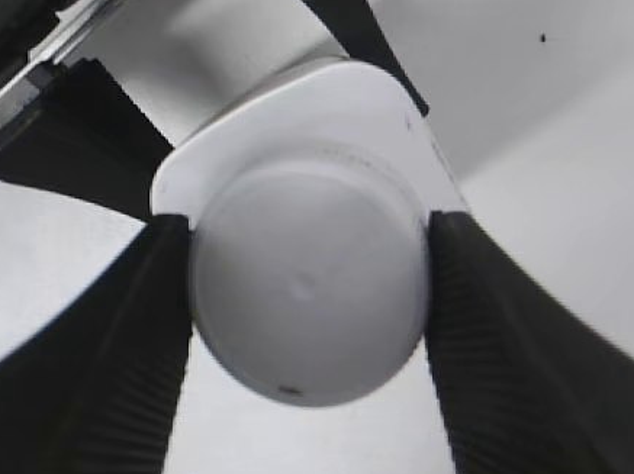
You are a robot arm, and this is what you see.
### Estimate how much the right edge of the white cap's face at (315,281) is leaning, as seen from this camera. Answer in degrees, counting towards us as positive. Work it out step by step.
Normal (right, down, forward): [-0.10, 0.12, -0.99]
Result: 6

